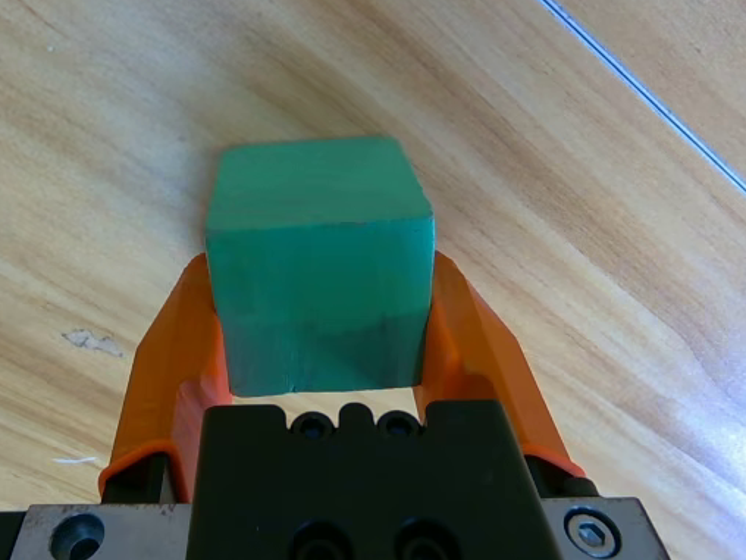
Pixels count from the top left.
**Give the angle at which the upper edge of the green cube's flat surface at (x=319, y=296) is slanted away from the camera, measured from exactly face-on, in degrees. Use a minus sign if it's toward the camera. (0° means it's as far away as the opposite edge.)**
-35

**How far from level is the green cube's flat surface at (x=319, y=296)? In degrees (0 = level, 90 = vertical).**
1 deg.

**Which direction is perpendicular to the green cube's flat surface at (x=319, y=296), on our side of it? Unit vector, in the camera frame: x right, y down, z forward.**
[0.14, 0.55, -0.82]

